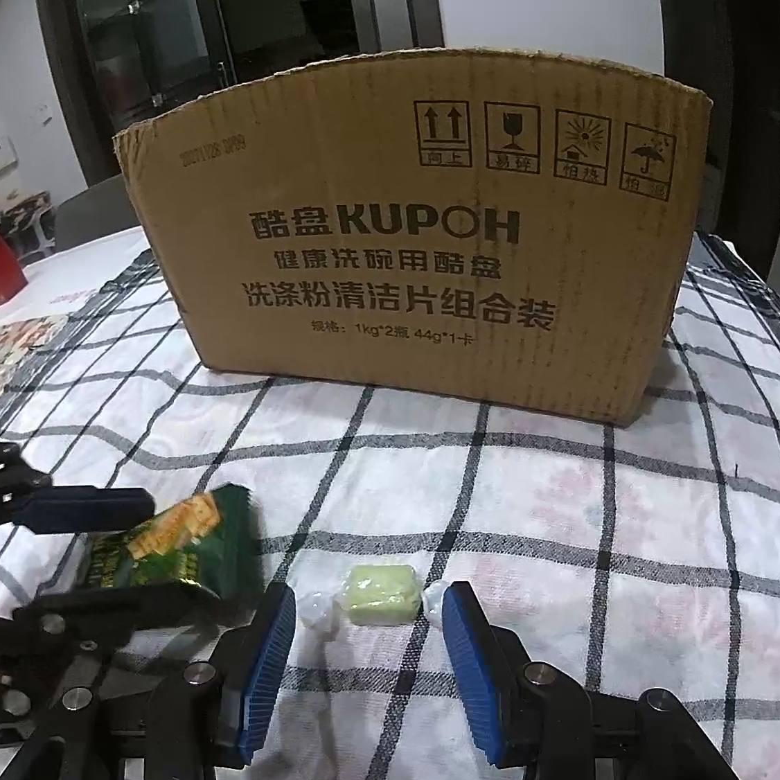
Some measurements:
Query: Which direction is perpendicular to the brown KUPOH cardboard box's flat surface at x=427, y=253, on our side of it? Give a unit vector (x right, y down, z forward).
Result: x=-0.28, y=0.68, z=-0.68
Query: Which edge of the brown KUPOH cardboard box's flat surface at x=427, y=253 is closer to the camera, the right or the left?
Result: The right edge.
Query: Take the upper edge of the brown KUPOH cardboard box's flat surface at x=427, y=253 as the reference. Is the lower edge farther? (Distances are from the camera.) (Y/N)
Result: Y
